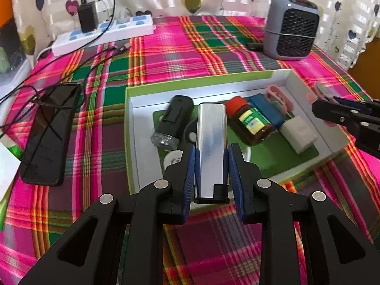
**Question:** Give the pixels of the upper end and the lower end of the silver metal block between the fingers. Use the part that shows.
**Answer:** (211,102) and (213,204)

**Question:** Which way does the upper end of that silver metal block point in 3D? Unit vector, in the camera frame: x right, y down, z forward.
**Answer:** x=0.05, y=-0.91, z=0.41

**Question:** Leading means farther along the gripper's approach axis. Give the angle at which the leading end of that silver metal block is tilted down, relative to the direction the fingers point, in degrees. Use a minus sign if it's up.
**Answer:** -37

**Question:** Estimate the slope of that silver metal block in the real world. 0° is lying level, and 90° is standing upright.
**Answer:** 7°

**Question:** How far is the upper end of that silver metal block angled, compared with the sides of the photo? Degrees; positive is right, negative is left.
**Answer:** -1

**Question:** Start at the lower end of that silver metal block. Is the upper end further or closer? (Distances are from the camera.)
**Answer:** further

